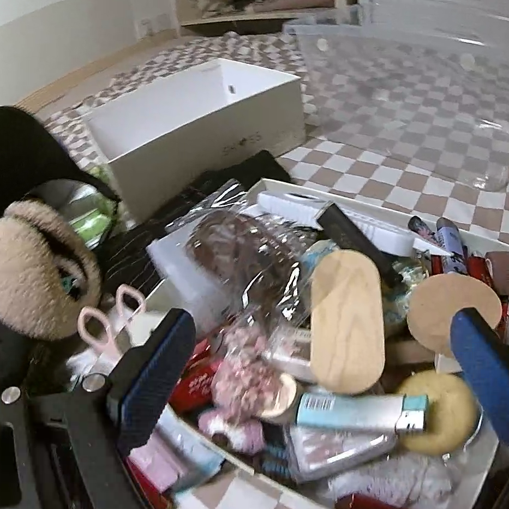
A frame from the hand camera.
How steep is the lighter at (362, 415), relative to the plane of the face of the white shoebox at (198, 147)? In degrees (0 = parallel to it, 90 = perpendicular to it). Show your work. Ends: left (294, 409); right (429, 415)
Axis, right to left (right, down, forward): (-0.80, 0.11, 0.59)
Other normal: (0.59, 0.50, -0.64)
Result: 52°
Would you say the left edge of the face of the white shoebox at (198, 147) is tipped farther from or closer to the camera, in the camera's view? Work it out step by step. Normal (right, down, forward): (0.59, 0.50, -0.64)
Result: closer
